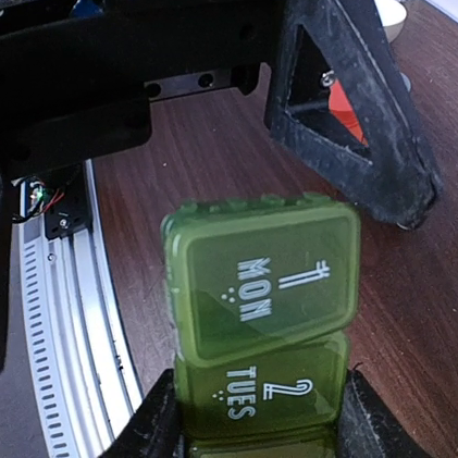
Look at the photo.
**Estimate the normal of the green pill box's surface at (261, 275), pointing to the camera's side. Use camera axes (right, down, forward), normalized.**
(0.19, 0.25, -0.95)

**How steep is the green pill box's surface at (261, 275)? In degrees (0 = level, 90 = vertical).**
48 degrees

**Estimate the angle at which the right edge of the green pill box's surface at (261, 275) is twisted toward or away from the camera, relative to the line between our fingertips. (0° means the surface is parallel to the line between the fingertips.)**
16 degrees away from the camera

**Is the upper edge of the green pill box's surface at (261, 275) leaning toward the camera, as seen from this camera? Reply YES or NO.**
YES

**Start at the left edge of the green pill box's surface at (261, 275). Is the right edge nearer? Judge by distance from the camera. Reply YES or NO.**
NO

